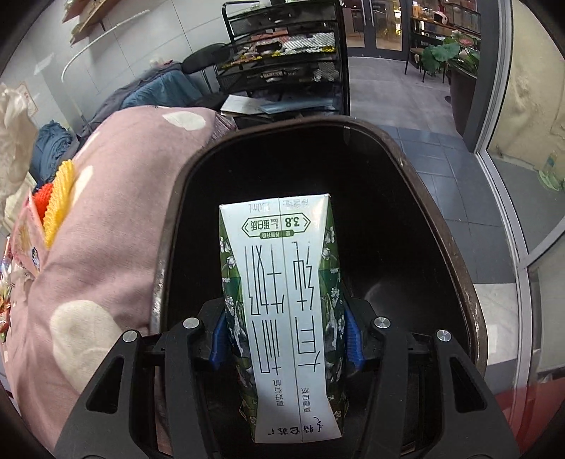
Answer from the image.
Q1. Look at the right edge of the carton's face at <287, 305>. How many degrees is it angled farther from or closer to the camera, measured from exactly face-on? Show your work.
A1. Normal (right, down, forward): [0.02, -0.16, -0.99]
Result: 2 degrees farther from the camera.

